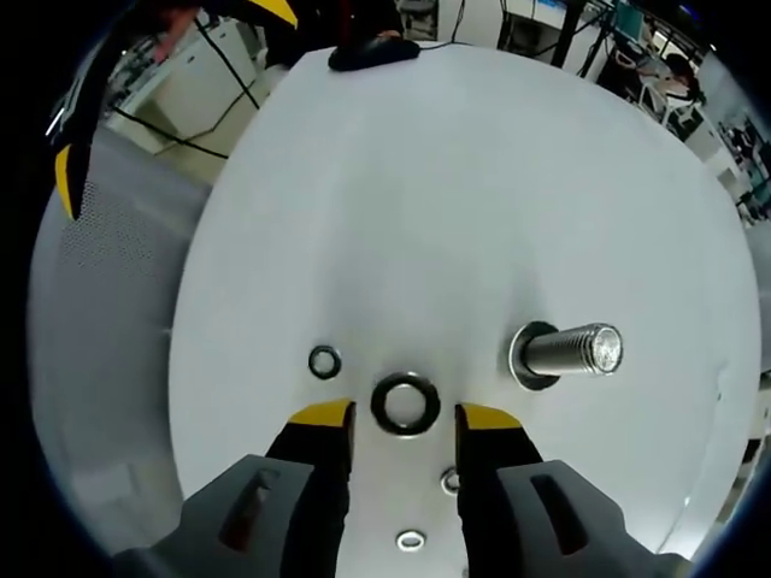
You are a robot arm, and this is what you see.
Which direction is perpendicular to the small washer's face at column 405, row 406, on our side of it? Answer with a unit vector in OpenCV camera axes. [-0.10, -0.26, -0.96]
